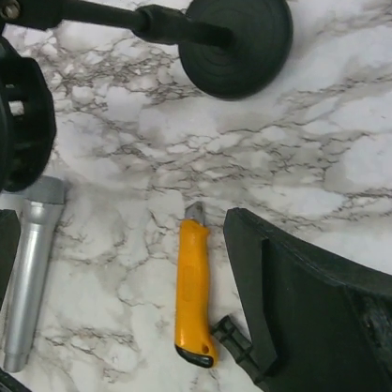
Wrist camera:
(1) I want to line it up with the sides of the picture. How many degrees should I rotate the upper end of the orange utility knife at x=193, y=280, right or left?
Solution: turn it left by 1 degree
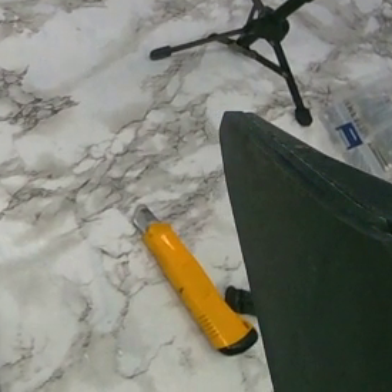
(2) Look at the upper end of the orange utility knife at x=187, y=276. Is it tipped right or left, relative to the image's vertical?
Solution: left
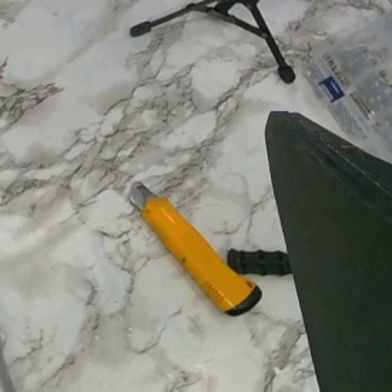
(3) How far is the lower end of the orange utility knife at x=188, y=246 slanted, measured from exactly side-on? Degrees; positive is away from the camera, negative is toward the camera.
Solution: 7
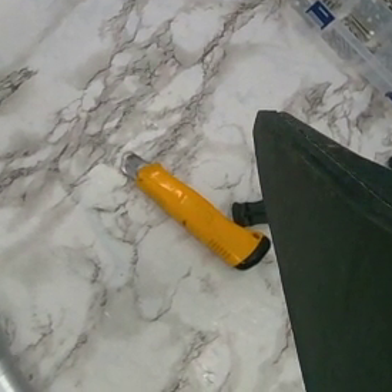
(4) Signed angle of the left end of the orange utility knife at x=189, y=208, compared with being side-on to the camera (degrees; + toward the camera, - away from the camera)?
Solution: 4
